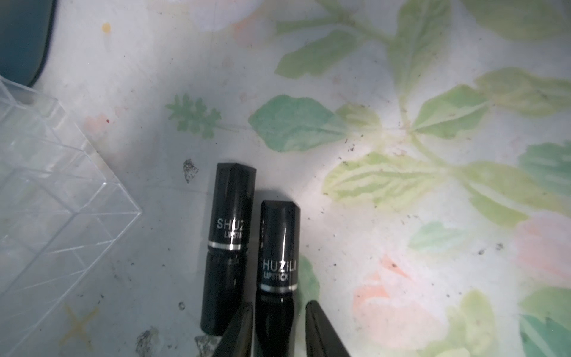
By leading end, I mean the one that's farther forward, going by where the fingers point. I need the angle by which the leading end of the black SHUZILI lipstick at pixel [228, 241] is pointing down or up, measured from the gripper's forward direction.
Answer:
Up by 60 degrees
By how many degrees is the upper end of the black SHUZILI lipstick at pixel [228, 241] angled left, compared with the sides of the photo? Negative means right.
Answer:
-7
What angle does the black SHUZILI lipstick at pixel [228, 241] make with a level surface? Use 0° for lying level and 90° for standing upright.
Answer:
2 degrees
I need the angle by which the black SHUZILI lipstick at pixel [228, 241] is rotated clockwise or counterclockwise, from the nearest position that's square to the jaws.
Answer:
Clockwise by 8 degrees
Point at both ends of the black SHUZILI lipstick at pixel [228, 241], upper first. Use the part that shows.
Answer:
[238, 163] and [217, 335]
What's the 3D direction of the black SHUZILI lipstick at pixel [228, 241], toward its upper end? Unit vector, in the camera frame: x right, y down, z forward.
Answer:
[0.11, -0.99, 0.12]
